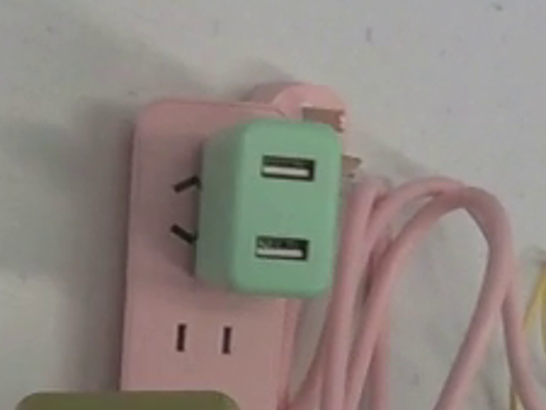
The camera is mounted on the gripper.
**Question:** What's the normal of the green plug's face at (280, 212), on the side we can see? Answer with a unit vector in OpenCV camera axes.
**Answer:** [0.32, 0.08, -0.95]

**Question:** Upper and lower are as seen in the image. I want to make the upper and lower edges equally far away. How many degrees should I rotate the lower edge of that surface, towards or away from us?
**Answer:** Turn it 5° towards us.

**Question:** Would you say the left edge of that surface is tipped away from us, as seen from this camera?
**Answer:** No.

